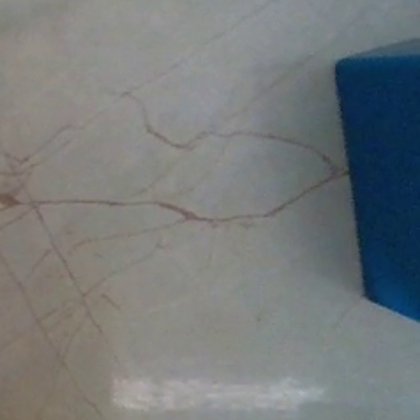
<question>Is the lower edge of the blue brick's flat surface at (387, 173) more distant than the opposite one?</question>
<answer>Yes</answer>
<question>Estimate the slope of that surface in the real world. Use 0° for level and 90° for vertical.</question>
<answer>89 degrees</answer>
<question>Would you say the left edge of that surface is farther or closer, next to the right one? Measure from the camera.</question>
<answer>Farther</answer>
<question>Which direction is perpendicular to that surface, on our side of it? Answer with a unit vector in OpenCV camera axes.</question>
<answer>[-0.90, 0.24, -0.36]</answer>
